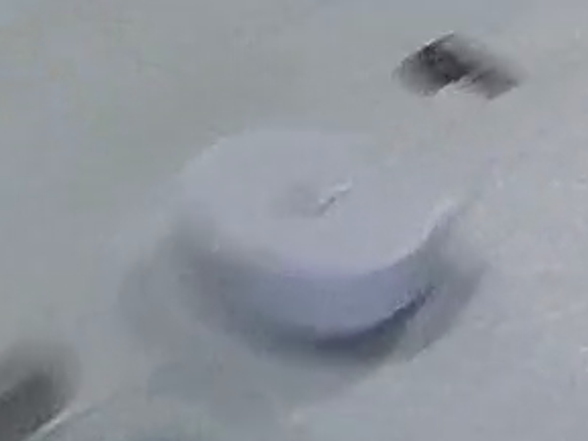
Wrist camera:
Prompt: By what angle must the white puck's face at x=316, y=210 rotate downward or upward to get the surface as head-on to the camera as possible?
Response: Turn it 53 degrees downward

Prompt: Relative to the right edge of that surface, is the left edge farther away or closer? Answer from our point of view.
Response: Closer

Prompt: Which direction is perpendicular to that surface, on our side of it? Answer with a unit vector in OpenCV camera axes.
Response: (0.17, -0.78, -0.60)

